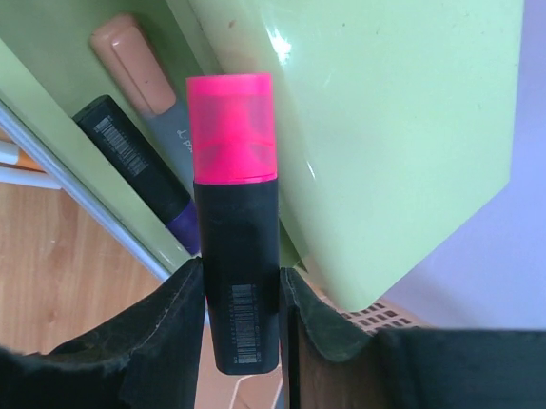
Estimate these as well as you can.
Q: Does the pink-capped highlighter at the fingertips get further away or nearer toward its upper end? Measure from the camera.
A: nearer
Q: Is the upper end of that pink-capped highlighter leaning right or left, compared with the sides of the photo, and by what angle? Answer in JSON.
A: {"direction": "left", "degrees": 4}
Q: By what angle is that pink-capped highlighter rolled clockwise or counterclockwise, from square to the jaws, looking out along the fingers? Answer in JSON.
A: {"direction": "counterclockwise", "degrees": 2}
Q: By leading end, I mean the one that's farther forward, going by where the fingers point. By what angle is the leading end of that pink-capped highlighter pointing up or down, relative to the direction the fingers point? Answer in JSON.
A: {"direction": "up", "degrees": 59}
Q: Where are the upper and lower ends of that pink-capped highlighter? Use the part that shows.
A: [228, 75] and [248, 374]
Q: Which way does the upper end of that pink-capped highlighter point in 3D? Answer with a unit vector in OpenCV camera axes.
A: [-0.04, -0.96, -0.29]
